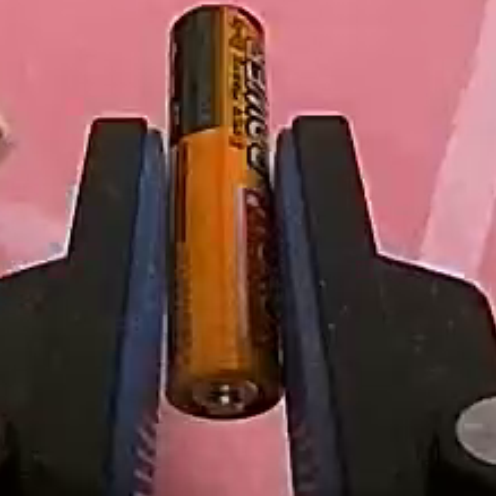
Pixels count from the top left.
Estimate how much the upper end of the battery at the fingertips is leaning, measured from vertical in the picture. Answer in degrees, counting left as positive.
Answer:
1
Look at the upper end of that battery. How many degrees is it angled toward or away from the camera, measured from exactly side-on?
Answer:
away from the camera by 37°
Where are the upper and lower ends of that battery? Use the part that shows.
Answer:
<215, 5> and <224, 418>
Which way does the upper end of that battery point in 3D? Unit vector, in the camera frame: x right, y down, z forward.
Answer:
(-0.03, -0.82, 0.57)
